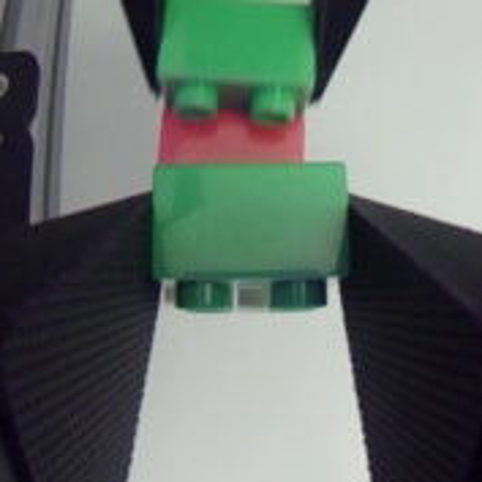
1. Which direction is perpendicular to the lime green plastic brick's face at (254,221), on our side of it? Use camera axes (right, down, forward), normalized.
(-0.01, 0.00, -1.00)
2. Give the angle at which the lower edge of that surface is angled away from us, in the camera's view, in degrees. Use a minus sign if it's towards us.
-2
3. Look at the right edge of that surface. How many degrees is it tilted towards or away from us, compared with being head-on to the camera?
away by 1 degree
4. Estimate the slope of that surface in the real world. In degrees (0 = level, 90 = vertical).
21 degrees
